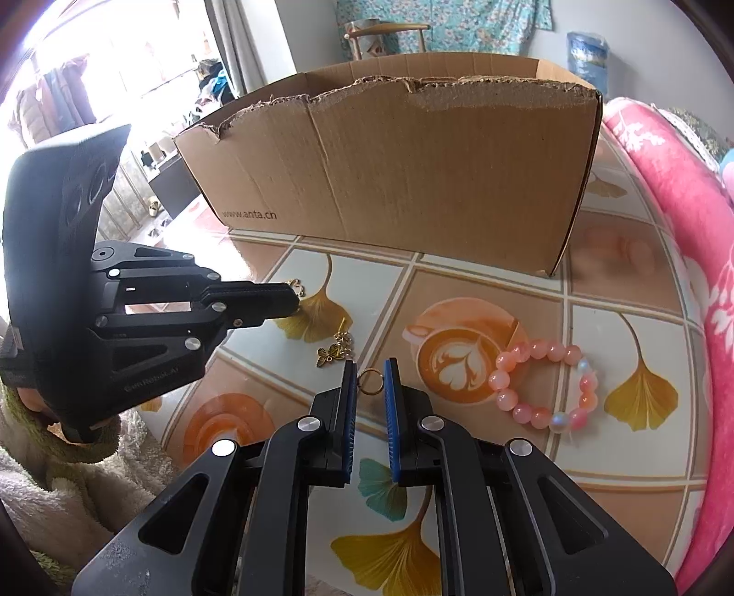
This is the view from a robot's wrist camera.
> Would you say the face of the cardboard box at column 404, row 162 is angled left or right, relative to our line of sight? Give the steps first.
Normal (right, down, forward): (-0.40, 0.78, -0.48)
Result: left
